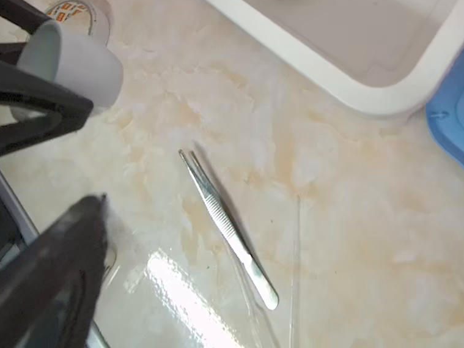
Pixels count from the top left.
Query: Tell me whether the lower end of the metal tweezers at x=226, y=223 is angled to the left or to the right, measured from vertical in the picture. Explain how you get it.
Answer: Ends: lower x=275, y=308; upper x=182, y=147
Result: right
